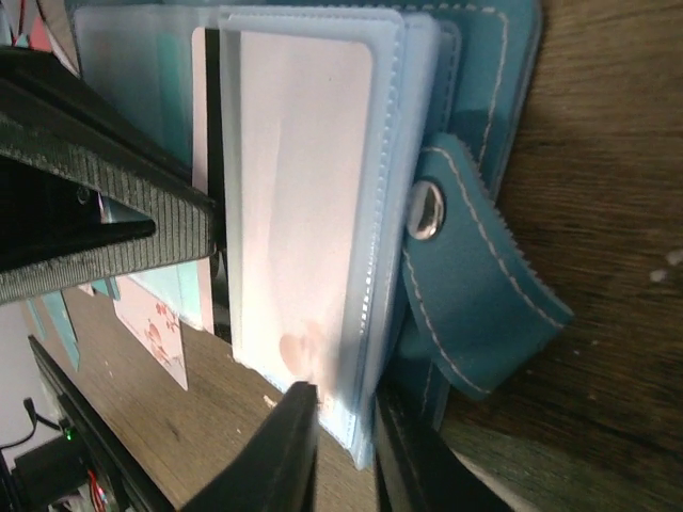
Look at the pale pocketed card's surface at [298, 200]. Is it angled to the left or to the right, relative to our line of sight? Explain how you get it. Normal (right, down, forward): x=-0.68, y=0.26, z=-0.68
Result: to the left
